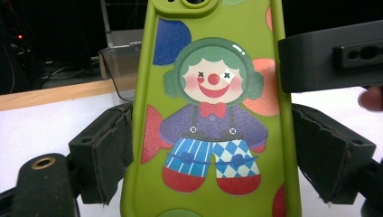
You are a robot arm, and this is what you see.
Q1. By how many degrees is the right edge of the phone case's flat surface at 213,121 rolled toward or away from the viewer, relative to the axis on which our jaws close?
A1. 7° toward the viewer.

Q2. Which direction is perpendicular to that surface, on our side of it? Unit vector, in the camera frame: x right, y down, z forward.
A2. [-0.12, -0.18, -0.98]

